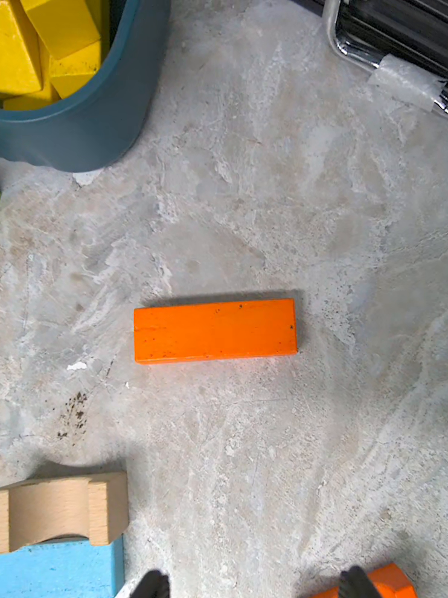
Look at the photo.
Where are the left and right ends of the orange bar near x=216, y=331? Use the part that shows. x=134, y=337 and x=296, y=326
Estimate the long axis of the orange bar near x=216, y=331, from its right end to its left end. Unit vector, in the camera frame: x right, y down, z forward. [-1.00, 0.06, 0.04]
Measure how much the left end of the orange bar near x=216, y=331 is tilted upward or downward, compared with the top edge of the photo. down by 4°
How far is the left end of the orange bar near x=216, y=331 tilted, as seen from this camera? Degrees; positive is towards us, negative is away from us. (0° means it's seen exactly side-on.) -4
